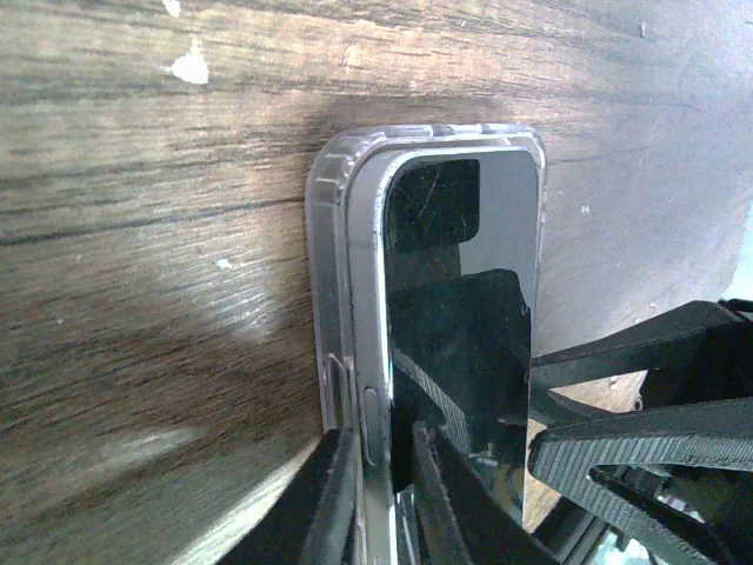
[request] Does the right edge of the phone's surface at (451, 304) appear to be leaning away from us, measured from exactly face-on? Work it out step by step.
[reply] Normal (right, down, forward): [0.70, 0.15, -0.69]
Result: yes
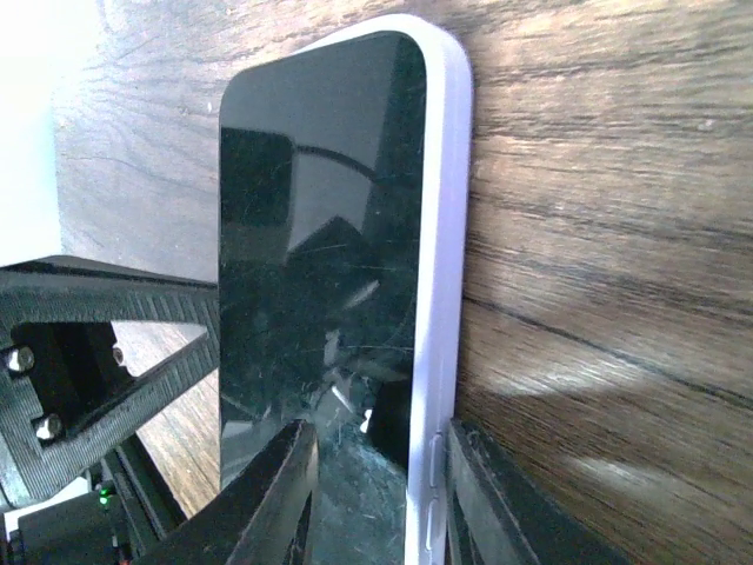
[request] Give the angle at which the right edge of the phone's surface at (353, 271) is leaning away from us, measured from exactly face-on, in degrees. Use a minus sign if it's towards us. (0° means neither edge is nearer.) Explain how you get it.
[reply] Normal (right, down, forward): [-0.67, 0.08, -0.74]
Result: -45
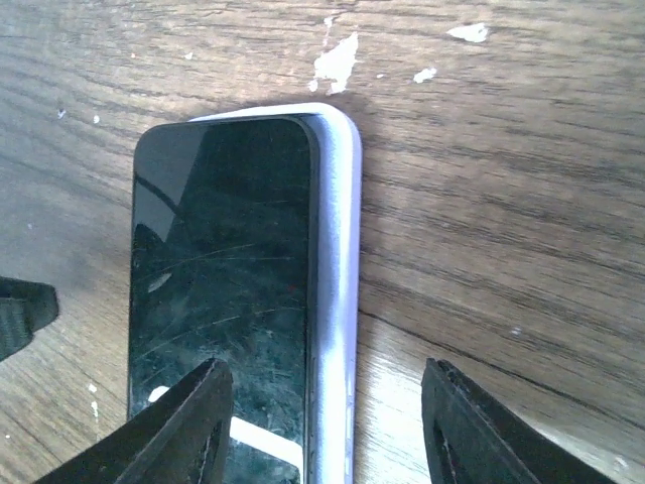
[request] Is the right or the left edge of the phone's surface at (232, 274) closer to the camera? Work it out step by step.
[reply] Normal (right, down, forward): [-0.39, 0.00, -0.92]
Result: right
